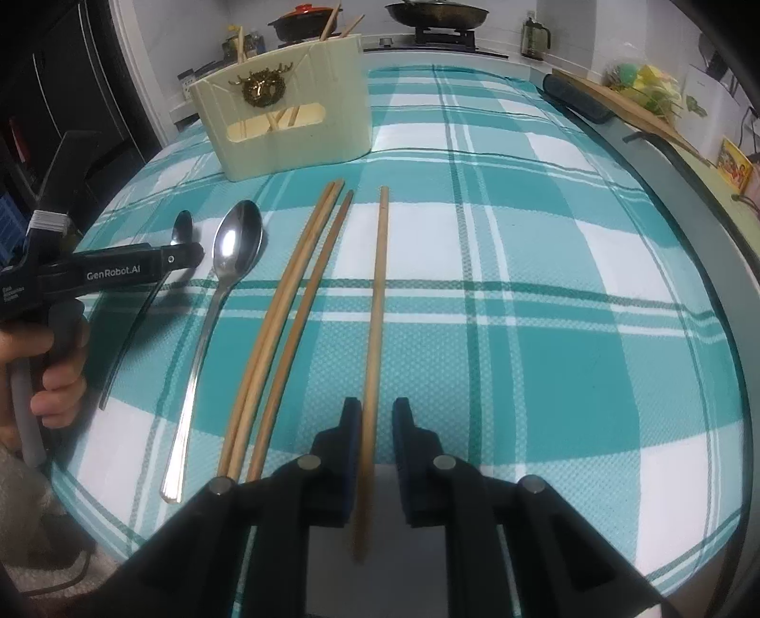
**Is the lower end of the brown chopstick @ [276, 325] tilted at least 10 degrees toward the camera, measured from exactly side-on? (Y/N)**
Y

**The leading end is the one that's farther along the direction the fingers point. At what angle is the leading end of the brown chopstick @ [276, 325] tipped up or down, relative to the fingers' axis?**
Up by 46 degrees

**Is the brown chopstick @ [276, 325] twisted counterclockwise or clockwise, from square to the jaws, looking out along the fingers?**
Clockwise

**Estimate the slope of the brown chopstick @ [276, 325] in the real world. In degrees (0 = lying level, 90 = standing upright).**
0 degrees

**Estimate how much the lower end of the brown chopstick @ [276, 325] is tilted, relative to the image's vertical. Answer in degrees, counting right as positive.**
-20

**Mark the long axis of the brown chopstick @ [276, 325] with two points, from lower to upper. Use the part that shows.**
[231, 478] and [340, 179]

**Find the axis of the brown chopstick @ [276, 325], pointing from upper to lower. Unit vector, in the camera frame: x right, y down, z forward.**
x=-0.16, y=0.82, z=-0.54

